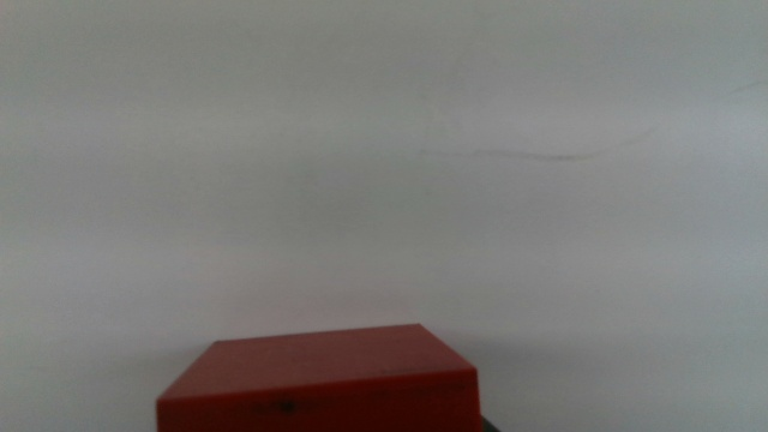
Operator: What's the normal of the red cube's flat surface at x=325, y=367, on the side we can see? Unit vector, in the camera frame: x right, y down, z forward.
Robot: (-0.05, -1.00, -0.02)
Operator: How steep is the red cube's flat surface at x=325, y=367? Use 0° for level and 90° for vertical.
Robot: 86°
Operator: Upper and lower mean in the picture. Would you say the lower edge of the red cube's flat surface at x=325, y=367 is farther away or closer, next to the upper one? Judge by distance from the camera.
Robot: Closer
